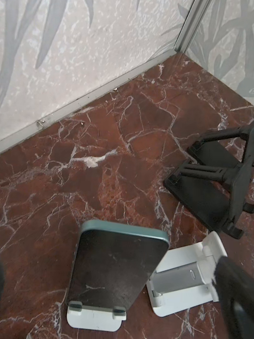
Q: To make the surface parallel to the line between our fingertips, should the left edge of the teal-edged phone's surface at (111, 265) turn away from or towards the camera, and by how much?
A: Turn it 2 degrees towards the camera.
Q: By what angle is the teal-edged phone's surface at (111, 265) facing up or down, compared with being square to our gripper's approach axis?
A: 10 degrees down.
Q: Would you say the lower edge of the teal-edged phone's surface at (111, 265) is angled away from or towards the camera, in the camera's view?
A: Away from the camera.
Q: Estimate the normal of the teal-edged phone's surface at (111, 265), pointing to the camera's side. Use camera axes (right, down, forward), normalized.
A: [0.02, 0.67, -0.74]
